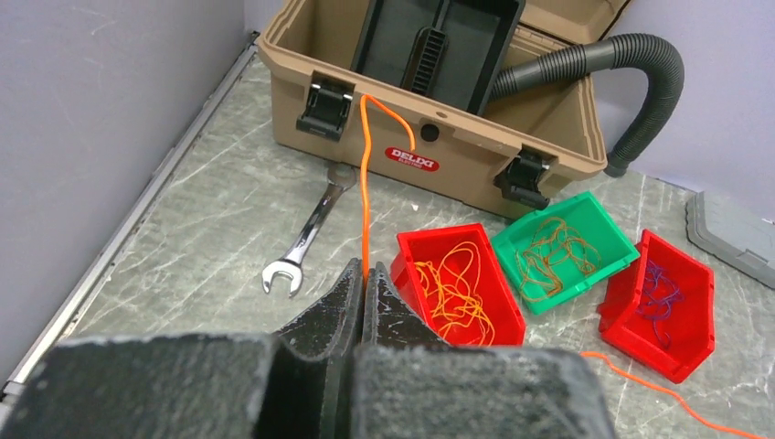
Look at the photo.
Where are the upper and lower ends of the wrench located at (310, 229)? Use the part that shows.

(348, 165) and (271, 295)

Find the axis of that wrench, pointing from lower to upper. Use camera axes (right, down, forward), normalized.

(0.34, -0.74, 0.58)

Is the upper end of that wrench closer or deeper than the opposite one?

Deeper

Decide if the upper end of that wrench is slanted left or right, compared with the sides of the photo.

Right

